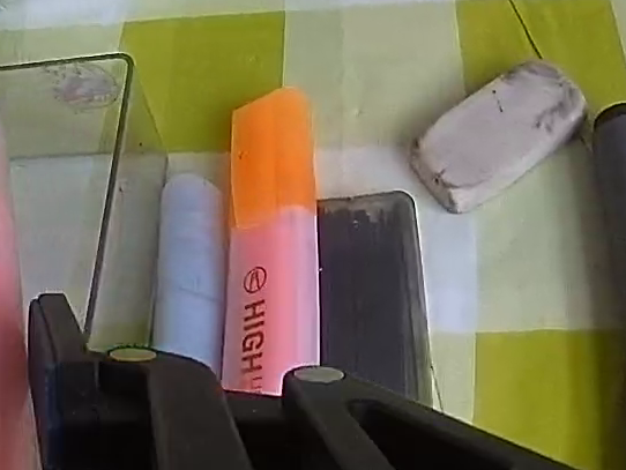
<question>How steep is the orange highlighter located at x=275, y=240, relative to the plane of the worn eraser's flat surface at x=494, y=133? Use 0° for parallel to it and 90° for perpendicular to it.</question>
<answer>0 deg</answer>
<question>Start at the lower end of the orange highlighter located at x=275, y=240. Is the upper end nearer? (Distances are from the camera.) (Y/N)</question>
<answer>N</answer>
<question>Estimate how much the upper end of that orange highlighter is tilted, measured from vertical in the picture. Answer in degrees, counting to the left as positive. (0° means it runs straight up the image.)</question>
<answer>0</answer>
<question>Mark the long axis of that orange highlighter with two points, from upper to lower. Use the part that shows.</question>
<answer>x=272, y=88 and x=272, y=393</answer>
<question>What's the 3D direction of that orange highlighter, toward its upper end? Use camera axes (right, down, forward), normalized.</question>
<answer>(-0.04, -0.88, 0.46)</answer>
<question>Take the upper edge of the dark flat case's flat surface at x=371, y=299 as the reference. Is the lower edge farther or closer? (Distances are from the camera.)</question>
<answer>closer</answer>
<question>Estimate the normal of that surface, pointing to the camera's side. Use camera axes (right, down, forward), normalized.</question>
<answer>(0.01, -0.52, -0.86)</answer>
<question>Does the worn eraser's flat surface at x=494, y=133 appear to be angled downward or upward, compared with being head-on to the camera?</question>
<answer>upward</answer>
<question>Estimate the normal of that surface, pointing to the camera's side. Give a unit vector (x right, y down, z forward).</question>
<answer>(-0.08, -0.46, -0.89)</answer>
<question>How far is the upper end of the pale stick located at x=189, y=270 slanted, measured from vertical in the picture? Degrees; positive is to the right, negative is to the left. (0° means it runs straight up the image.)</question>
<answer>2</answer>
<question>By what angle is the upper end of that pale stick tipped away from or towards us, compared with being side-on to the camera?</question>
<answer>31 deg away from us</answer>
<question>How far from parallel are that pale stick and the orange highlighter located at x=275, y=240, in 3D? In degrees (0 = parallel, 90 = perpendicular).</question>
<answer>6 deg</answer>
